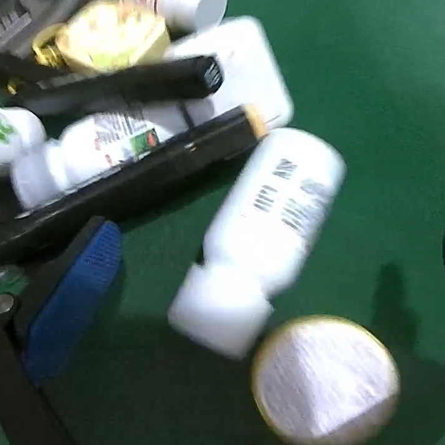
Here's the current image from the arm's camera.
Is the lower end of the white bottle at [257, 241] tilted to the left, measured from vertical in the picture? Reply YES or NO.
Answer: YES
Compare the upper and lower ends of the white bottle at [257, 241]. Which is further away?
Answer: upper
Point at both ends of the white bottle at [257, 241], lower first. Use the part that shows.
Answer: [200, 344] and [312, 135]
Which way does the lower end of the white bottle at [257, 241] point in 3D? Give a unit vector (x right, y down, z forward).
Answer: [-0.49, 0.86, -0.15]
